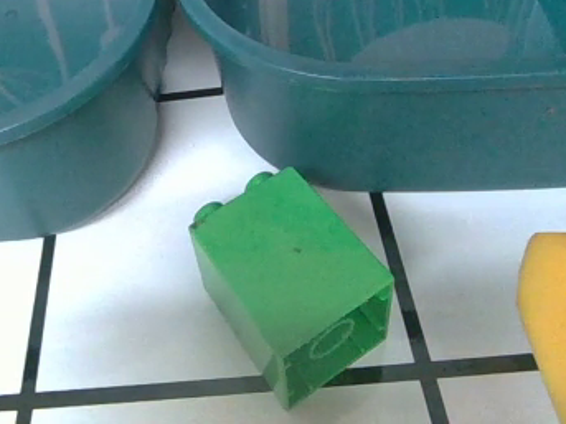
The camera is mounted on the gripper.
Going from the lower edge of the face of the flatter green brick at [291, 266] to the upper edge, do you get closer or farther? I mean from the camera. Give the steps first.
Normal (right, down, forward): x=-0.03, y=-0.52, z=-0.85
Result: Farther
